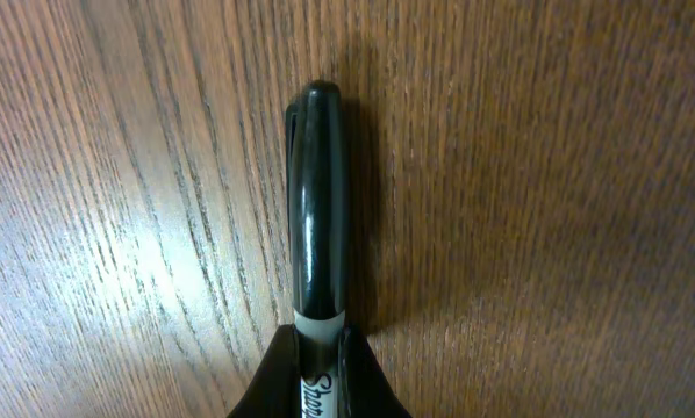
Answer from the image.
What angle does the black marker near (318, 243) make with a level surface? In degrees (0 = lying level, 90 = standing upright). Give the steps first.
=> Ends: upper (317, 81); lower (320, 416)
Axis, lower to upper (right, down, forward): (0.01, -0.96, -0.27)
Up: (-0.06, 0.40, -0.91)
Result: 8°
